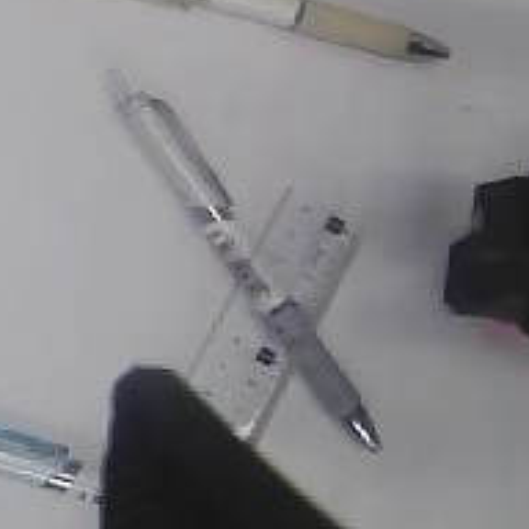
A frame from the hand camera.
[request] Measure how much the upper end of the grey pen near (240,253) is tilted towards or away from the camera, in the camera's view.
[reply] Towards by 5 deg.
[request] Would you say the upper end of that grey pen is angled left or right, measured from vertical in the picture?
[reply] Left.
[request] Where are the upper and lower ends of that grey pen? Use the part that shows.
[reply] (117,69) and (374,453)
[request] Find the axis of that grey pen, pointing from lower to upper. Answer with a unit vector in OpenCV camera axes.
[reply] (-0.53, -0.84, -0.10)
